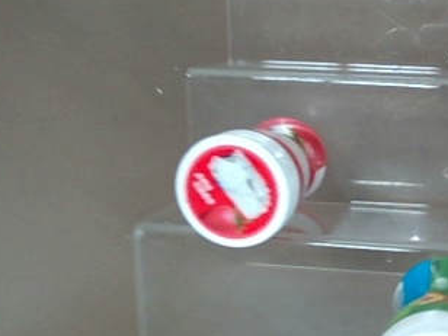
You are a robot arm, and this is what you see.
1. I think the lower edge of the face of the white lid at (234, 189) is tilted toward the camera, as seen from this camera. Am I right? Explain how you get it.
Normal (right, down, forward): (-0.37, 0.20, -0.91)
Result: No.
